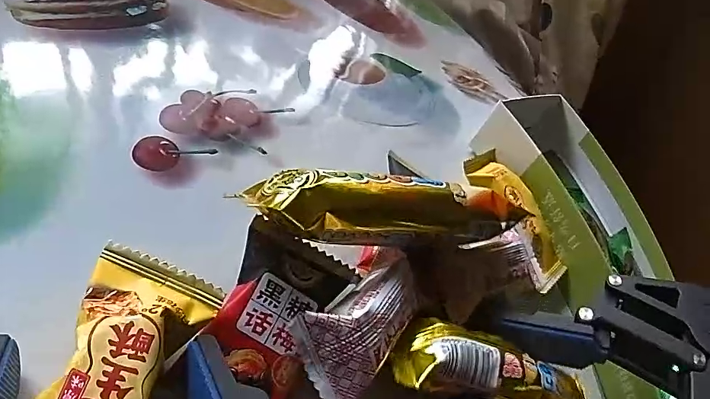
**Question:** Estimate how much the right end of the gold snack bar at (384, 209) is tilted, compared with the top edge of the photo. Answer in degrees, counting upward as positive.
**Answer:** -3

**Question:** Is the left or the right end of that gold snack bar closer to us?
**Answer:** The left end

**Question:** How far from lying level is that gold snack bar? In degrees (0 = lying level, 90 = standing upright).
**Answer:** 3 degrees

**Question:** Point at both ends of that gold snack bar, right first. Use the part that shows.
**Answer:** (526, 218) and (237, 202)

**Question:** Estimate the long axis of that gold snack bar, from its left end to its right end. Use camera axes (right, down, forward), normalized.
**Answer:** (0.84, 0.04, 0.53)

